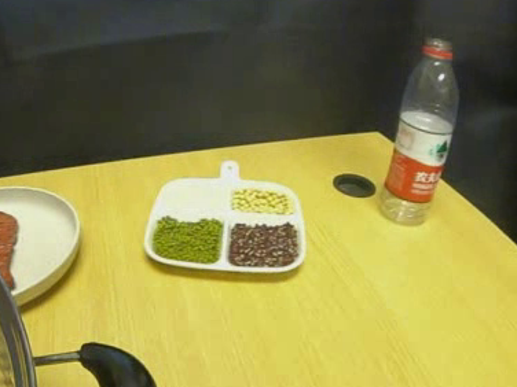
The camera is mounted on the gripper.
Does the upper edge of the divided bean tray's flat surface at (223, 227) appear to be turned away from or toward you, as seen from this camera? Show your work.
Normal (right, down, forward): (0.07, -0.82, -0.57)
Result: away
